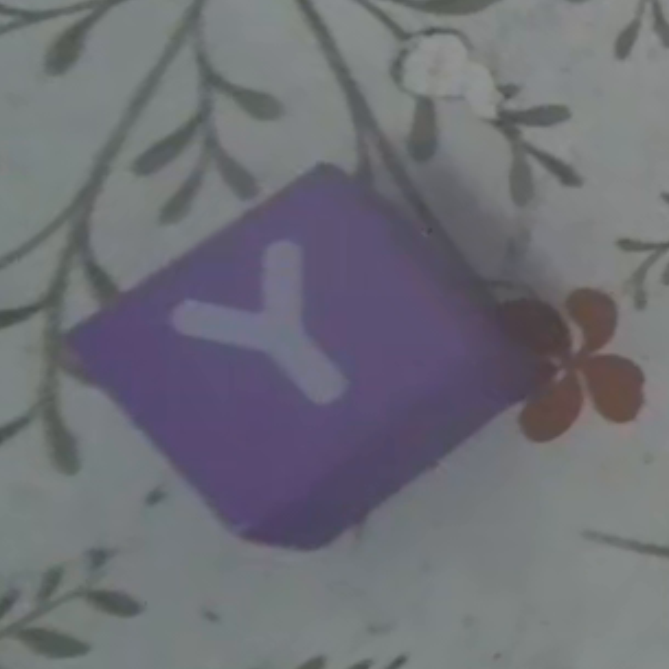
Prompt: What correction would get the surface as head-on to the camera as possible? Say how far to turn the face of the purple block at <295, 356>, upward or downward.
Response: turn it 14° down

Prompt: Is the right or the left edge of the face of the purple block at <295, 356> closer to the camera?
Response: right

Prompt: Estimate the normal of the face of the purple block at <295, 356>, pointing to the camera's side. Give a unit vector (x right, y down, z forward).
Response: (-0.43, -0.22, -0.88)

